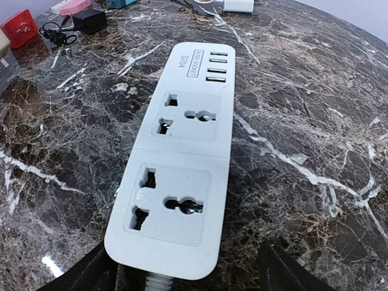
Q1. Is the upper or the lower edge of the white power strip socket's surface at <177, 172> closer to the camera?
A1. lower

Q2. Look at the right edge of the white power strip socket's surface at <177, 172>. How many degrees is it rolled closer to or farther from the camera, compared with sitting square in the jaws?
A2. closer by 3°

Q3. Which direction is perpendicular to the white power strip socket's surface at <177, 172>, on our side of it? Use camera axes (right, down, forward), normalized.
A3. [-0.04, -0.54, -0.84]

